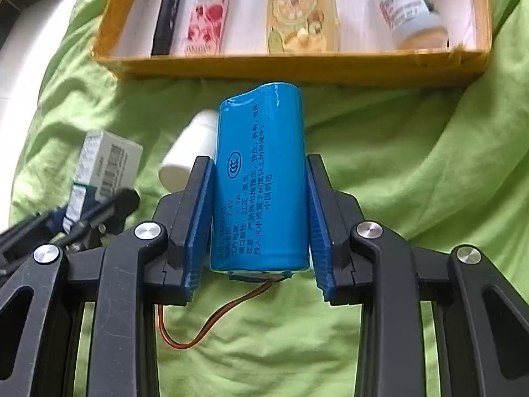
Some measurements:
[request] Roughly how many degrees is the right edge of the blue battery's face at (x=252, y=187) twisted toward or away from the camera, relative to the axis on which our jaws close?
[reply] 33 degrees toward
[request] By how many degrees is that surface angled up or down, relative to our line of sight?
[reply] 14 degrees up
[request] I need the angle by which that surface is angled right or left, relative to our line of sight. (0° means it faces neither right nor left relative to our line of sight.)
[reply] 33 degrees left
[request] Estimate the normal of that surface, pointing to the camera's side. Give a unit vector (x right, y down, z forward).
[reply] x=-0.51, y=-0.18, z=-0.84
